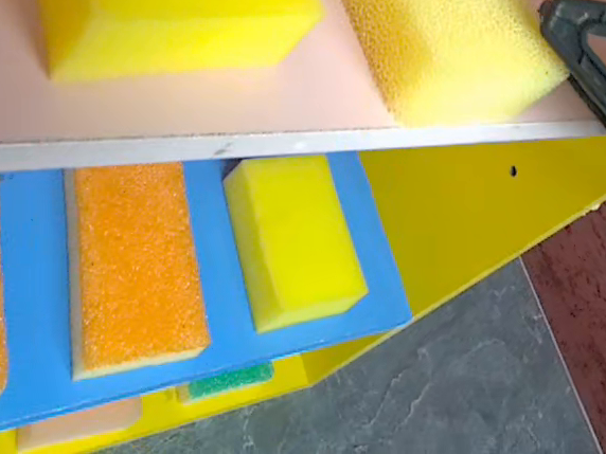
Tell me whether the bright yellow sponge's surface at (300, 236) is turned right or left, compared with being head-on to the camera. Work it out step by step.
Normal (right, down, forward): (0.53, -0.38, -0.76)
Result: Right.
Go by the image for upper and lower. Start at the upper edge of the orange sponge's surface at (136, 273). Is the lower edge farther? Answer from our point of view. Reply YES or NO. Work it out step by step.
Normal (right, down, forward): (0.52, -0.36, -0.77)
Result: NO
